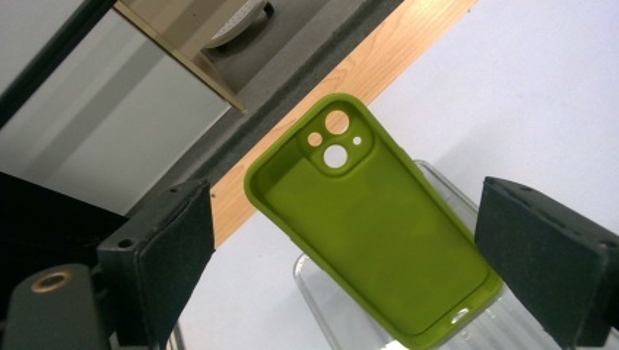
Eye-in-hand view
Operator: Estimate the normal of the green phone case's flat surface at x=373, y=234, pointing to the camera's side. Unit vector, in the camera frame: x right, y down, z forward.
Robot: (0.04, 0.23, -0.97)
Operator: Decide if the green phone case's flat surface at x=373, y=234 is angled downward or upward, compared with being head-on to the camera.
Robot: downward
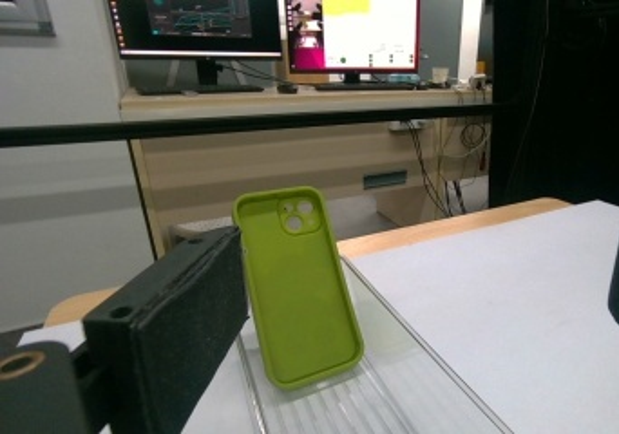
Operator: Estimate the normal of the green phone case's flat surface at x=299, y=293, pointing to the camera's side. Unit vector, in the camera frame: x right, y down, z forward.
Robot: (0.17, -0.33, -0.93)
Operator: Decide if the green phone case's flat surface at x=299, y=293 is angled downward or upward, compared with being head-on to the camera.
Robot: upward
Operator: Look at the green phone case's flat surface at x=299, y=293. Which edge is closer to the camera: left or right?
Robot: the left edge
